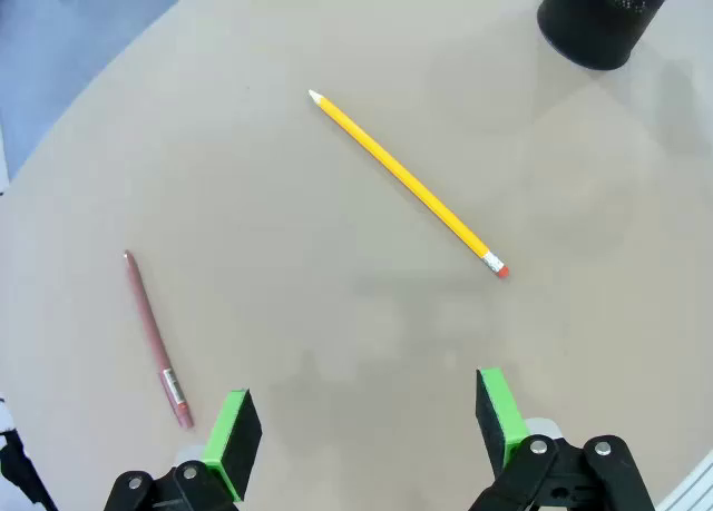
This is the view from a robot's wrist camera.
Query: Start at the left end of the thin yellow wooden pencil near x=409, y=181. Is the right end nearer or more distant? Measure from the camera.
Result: Nearer.
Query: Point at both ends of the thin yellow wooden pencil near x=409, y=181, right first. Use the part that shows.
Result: x=506, y=276 and x=308, y=91
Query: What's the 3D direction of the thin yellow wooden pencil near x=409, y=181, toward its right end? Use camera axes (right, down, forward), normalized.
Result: x=0.67, y=0.70, z=-0.23
